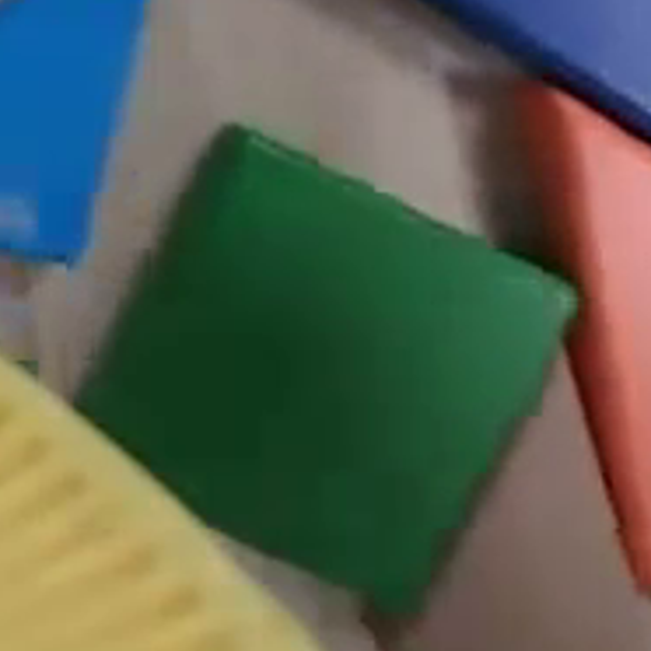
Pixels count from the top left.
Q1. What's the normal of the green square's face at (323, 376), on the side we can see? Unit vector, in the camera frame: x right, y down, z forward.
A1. x=0.29, y=0.30, z=-0.91

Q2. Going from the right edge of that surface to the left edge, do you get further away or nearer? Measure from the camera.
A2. nearer

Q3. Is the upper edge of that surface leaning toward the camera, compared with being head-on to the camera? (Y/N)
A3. Y

